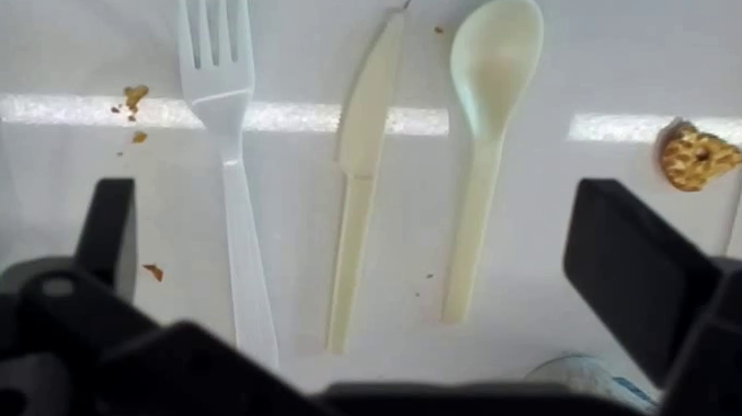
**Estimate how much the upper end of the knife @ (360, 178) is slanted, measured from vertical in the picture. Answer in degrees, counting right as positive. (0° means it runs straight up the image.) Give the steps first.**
Ends: upper (384, 4); lower (335, 353)
Result: 8

